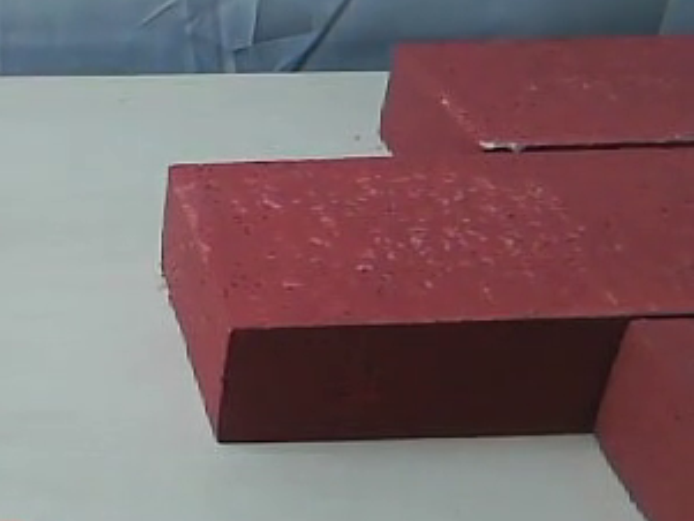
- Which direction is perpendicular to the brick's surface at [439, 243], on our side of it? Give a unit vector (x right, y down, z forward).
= [0.15, -0.85, -0.50]
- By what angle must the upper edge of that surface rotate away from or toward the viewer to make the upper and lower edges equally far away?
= turn it 61° toward the viewer
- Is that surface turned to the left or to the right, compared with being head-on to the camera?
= to the right
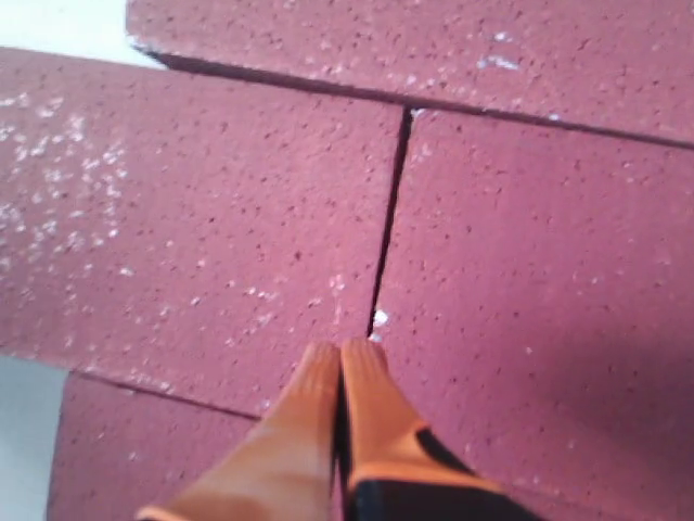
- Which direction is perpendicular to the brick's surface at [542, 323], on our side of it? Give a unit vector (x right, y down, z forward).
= [-0.16, 0.09, -0.98]
